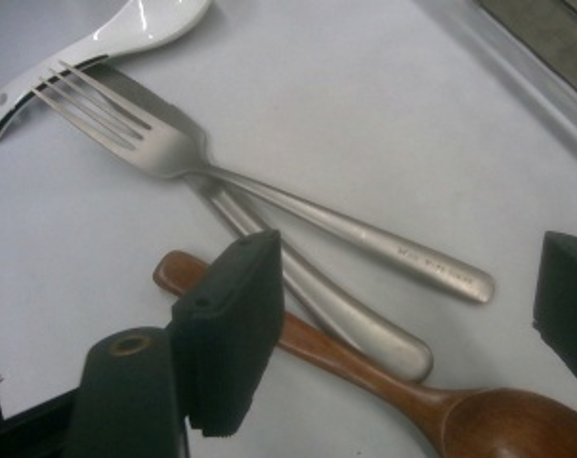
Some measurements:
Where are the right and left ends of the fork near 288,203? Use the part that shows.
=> 493,291 and 31,93
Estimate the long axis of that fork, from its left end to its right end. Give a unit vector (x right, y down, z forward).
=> [0.86, 0.39, -0.33]
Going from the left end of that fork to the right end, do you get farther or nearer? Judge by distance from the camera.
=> nearer
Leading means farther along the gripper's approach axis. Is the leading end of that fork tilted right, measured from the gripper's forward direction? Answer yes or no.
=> no
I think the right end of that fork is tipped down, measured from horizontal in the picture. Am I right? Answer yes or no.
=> yes
